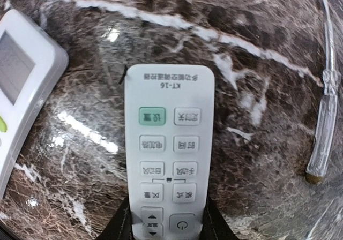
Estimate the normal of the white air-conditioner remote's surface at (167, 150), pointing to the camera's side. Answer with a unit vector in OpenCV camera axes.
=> x=0.05, y=0.12, z=-0.99
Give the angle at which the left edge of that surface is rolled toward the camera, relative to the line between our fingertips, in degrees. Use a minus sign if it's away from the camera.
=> 1
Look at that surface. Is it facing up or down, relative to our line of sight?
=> Down.
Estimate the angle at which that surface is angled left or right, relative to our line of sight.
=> 1 degree right.
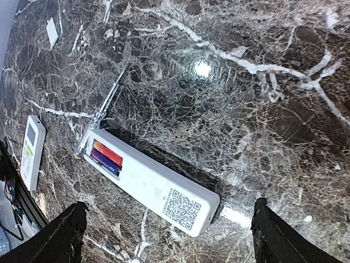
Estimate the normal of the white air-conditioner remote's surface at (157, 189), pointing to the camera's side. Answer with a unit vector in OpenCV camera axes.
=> x=-0.56, y=0.04, z=-0.83
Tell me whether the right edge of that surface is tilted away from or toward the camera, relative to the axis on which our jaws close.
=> Toward.
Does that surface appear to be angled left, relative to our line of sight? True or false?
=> True.
